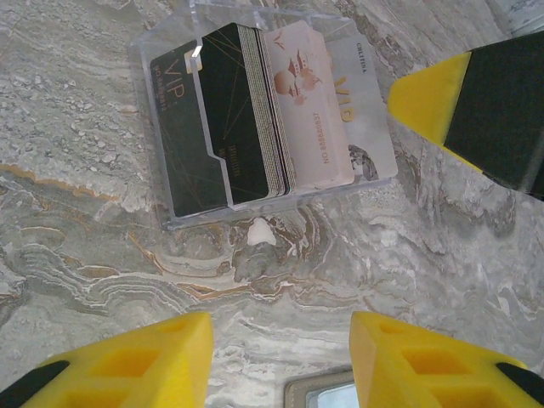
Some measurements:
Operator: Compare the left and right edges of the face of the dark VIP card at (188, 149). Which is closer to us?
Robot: The right edge
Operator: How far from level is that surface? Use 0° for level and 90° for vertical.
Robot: 74 deg
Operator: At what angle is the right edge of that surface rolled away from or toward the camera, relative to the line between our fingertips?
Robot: Toward the camera by 36 deg
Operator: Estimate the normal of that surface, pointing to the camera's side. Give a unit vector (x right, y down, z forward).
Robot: x=-0.61, y=0.04, z=-0.79
